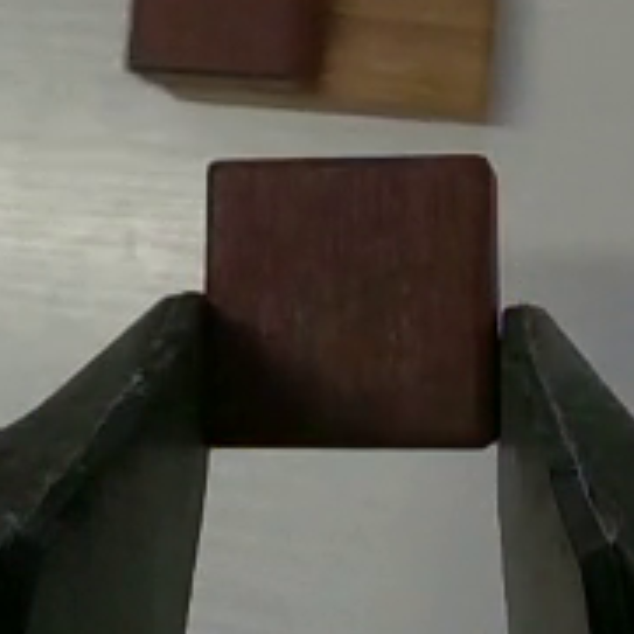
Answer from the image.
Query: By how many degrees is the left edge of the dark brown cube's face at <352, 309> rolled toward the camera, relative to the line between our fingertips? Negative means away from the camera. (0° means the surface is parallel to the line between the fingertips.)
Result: -5
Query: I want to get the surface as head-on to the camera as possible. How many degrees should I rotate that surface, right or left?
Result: Turn it right by 7 degrees.
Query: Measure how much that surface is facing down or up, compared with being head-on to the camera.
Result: Up by 6 degrees.
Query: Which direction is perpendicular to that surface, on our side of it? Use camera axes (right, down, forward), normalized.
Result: [-0.15, -0.09, -0.98]
